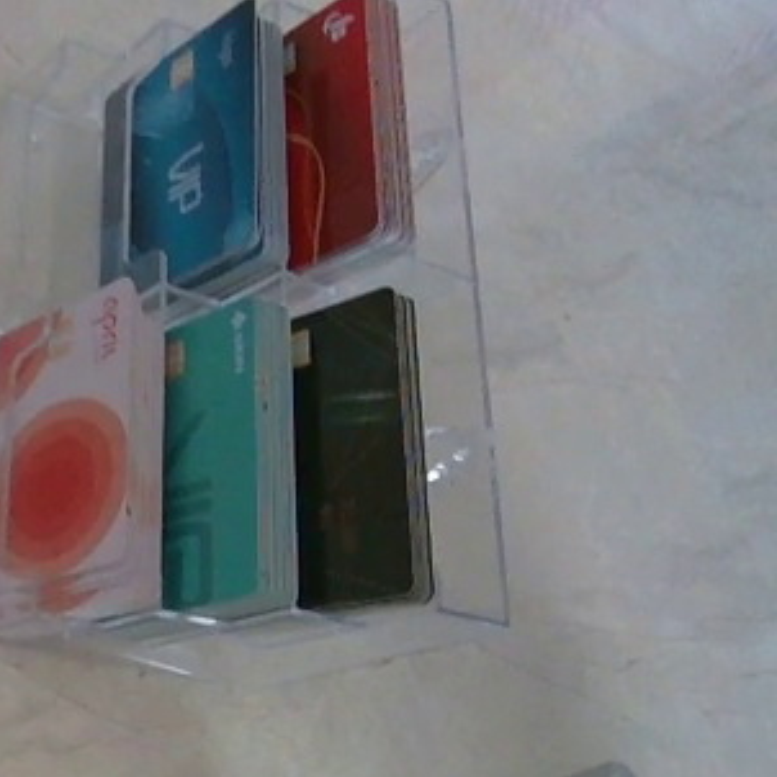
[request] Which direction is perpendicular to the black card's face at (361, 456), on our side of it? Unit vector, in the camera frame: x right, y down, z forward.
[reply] (-0.35, -0.42, -0.84)
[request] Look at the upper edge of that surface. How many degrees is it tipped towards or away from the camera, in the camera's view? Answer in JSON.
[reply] {"direction": "away", "degrees": 24}
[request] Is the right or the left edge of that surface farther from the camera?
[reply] the left edge
